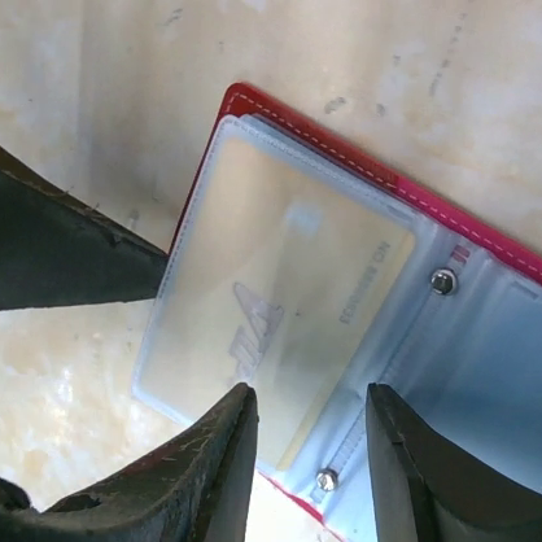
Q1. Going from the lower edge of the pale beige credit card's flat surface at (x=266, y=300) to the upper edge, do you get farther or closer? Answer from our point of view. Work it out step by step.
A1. Normal (right, down, forward): [-0.53, 0.17, -0.83]
Result: closer

